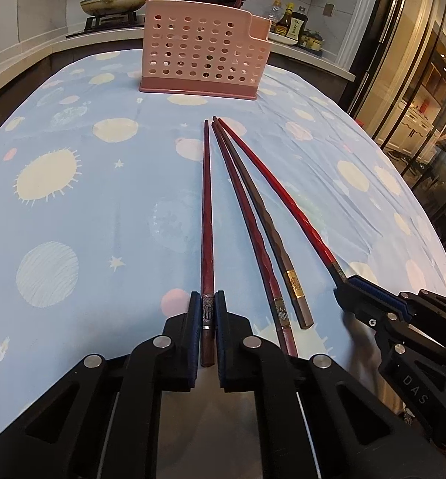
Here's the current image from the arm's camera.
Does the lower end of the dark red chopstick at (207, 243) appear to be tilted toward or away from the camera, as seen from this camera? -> toward
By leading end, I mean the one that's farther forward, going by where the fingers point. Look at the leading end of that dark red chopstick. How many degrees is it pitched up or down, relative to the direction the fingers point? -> 40° up
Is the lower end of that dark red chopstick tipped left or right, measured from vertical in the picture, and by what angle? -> 1° right
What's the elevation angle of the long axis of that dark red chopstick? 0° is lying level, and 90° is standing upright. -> 2°
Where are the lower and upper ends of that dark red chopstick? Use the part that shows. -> (208, 367) and (206, 119)
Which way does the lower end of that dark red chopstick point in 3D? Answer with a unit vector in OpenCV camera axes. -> (0.05, 0.82, -0.57)
